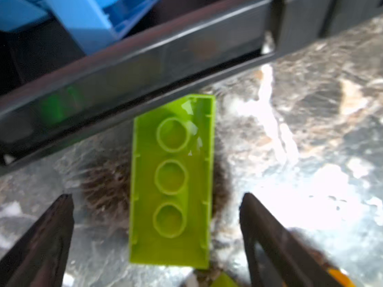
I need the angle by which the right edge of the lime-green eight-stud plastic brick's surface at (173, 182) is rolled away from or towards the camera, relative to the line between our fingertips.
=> 2 deg towards the camera.
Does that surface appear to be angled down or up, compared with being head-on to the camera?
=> Down.
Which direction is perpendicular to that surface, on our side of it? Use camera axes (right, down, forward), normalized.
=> (0.13, 0.24, -0.96)
